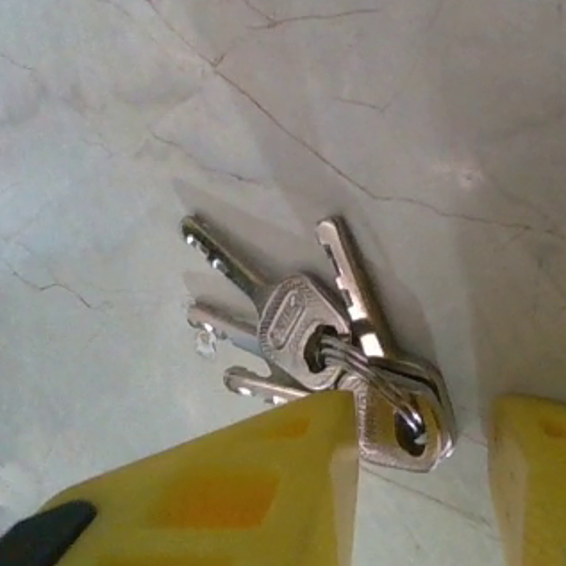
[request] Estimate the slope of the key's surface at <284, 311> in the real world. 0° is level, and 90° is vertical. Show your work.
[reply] Normal (right, down, forward): (-0.68, 0.20, -0.70)
Up: (-0.68, 0.45, -0.58)
Result: 16°
